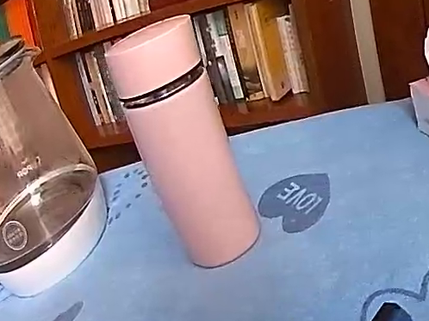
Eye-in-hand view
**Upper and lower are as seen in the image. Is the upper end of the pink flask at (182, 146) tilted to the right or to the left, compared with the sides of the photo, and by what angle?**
19° left

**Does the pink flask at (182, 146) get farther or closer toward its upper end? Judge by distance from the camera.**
closer

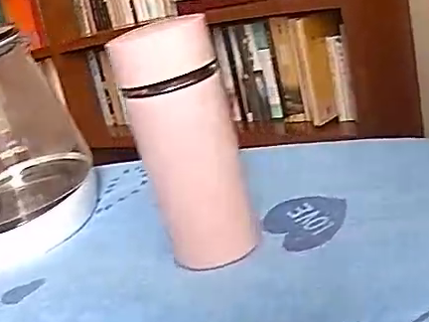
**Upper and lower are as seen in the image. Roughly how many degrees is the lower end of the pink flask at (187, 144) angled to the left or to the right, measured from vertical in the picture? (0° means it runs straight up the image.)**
17° right

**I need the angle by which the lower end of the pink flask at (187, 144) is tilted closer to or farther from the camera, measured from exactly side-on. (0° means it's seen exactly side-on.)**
17° farther

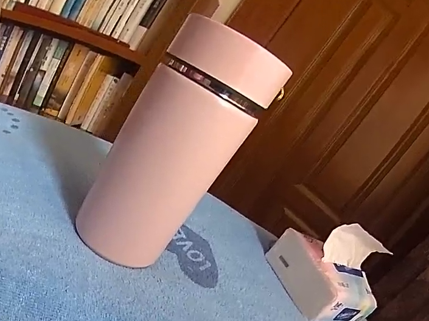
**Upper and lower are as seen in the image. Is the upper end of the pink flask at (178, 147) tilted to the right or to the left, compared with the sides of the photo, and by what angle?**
35° right

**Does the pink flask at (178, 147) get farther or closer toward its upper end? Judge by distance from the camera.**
closer

